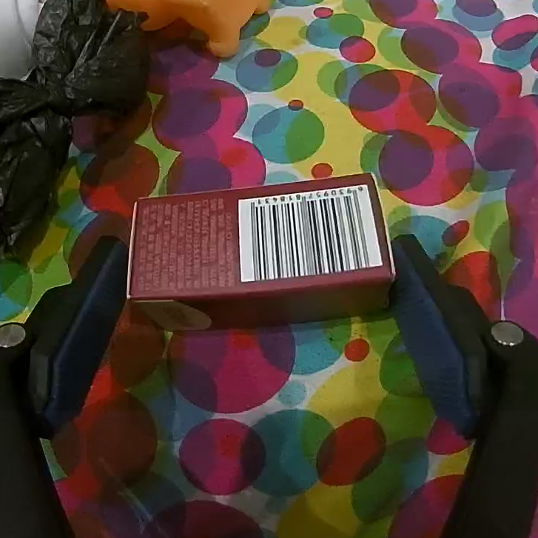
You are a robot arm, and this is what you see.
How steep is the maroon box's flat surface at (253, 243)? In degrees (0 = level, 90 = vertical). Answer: 4°
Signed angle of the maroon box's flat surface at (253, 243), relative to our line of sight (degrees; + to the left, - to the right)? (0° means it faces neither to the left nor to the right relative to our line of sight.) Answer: 8
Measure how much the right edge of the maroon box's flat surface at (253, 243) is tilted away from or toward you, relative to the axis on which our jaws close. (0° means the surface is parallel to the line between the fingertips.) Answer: 8° toward me
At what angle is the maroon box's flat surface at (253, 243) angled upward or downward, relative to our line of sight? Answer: 21° upward
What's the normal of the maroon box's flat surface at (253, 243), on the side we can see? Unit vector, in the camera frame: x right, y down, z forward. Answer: [-0.11, -0.30, -0.95]
